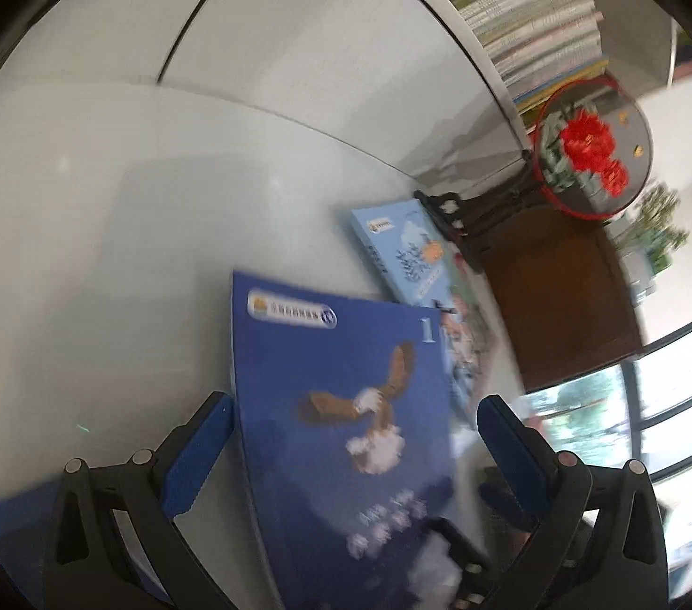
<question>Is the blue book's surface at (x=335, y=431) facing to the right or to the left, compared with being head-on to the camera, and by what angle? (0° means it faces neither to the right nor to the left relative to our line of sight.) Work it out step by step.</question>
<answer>Normal (right, down, forward): [0.65, -0.35, -0.68]
Result: Right by 38 degrees.</answer>
